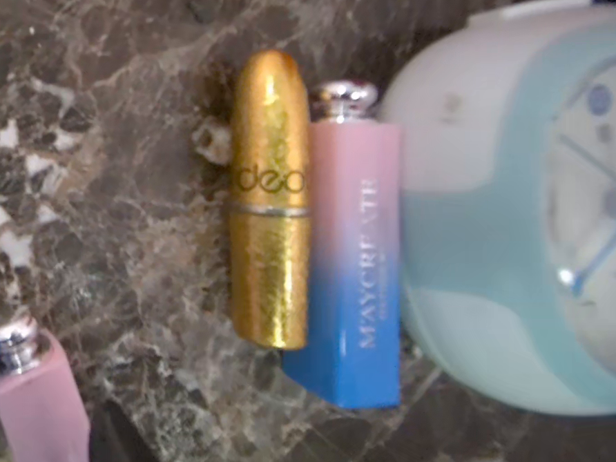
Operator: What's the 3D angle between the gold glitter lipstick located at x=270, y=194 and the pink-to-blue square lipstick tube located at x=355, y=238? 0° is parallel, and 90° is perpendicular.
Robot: 4 deg
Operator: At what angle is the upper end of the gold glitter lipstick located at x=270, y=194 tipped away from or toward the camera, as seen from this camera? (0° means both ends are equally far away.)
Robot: 4 deg toward
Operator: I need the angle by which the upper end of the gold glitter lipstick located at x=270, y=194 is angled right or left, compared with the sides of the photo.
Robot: 3 deg right
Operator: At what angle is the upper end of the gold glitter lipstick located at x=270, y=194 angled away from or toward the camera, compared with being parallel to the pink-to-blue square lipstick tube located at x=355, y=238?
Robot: 3 deg away
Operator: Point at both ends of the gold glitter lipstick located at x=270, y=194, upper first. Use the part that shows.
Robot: x=278, y=50 and x=261, y=344
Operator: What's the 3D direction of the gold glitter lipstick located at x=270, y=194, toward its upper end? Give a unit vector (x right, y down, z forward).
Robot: x=0.10, y=-0.99, z=-0.11
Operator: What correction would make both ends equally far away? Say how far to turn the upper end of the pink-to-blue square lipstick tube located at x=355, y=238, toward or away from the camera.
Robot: turn it 10 deg away from the camera
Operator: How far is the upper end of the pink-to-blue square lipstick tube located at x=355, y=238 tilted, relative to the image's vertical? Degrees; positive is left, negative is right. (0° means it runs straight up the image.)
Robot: 1
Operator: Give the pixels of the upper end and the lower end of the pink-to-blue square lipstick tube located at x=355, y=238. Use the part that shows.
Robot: x=352, y=80 and x=357, y=412
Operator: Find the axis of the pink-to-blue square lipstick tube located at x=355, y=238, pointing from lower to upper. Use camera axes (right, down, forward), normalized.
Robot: x=0.04, y=-0.99, z=-0.16
